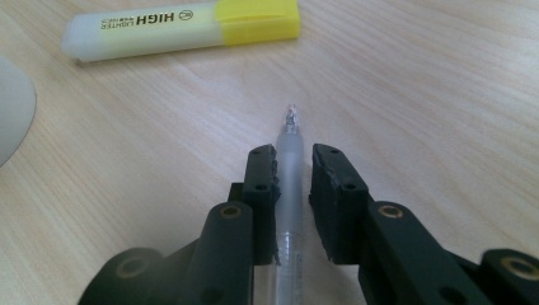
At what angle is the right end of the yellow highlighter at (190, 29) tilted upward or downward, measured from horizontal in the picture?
4 degrees up.
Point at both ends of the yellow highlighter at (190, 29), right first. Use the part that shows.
(300, 23) and (58, 38)
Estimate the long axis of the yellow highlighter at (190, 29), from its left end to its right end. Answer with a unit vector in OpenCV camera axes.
x=1.00, y=-0.06, z=0.00
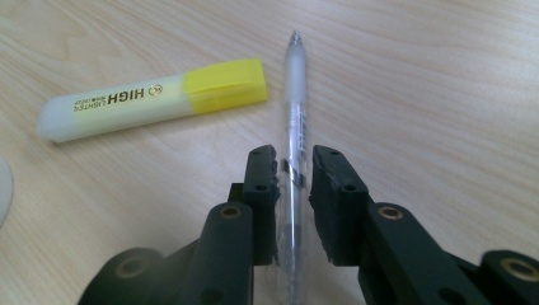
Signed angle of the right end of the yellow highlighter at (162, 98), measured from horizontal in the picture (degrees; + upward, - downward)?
13
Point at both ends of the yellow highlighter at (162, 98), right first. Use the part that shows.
(263, 76) and (34, 127)
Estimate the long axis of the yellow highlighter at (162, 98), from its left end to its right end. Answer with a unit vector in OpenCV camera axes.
x=0.98, y=-0.22, z=0.01
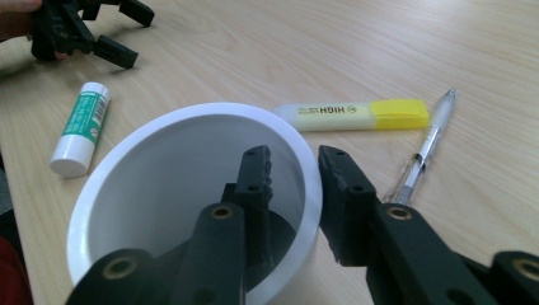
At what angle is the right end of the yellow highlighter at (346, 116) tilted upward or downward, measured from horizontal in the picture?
1 degree up.
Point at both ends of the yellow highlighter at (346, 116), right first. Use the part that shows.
(429, 114) and (274, 118)
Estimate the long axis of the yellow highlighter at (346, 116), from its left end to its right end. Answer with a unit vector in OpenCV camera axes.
x=0.99, y=-0.01, z=-0.12
